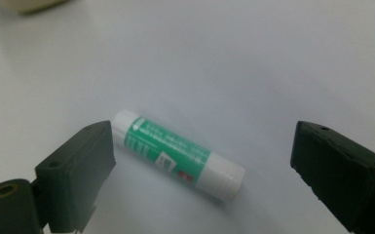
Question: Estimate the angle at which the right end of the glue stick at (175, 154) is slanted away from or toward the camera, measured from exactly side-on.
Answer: 8 degrees toward.

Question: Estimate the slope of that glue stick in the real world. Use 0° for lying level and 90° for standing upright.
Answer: 0 degrees.

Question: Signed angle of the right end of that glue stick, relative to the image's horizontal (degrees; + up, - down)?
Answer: -30

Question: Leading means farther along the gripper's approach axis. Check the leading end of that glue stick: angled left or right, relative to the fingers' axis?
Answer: Left.

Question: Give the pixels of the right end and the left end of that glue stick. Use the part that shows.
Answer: (238, 190) and (113, 119)

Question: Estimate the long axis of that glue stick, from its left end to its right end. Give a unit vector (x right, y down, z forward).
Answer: [0.87, 0.46, -0.16]

